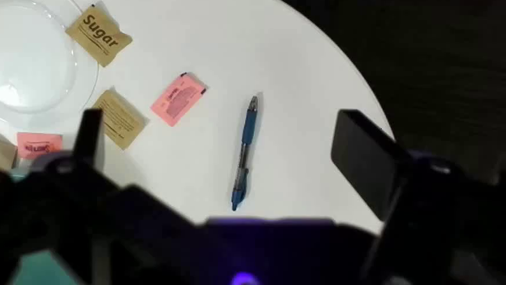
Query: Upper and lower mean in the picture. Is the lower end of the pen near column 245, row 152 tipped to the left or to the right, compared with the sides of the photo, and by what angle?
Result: 9° to the left
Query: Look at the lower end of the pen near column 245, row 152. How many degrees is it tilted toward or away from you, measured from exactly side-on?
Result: 26° away from me
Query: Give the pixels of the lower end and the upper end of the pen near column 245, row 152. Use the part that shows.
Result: column 236, row 211 and column 253, row 95
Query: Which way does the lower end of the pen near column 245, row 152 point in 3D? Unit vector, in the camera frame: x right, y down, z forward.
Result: [-0.16, 0.90, 0.41]
